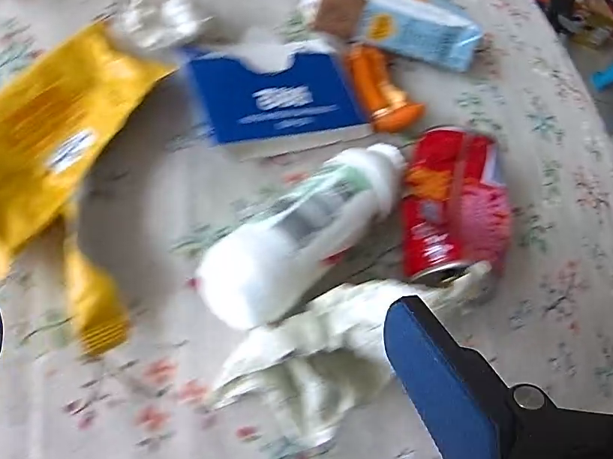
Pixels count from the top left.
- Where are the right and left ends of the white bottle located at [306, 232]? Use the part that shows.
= [399, 151] and [209, 308]
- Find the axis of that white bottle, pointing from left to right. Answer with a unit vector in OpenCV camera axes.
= (0.65, -0.53, 0.54)
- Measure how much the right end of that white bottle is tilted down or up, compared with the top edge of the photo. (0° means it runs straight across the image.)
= 40° up
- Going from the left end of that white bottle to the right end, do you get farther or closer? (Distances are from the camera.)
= Farther
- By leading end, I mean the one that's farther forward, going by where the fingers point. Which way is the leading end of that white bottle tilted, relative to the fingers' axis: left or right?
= Right
